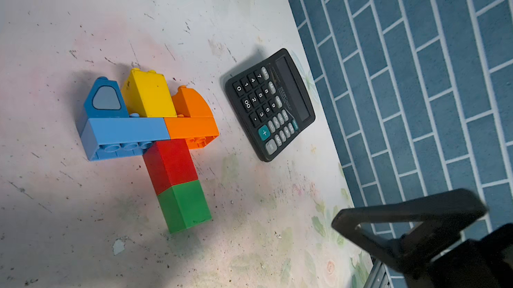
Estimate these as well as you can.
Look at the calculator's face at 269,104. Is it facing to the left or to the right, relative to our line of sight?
Right
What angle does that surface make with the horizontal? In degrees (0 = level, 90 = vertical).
9°
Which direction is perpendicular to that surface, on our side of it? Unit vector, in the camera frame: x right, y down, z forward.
(0.64, -0.32, -0.70)
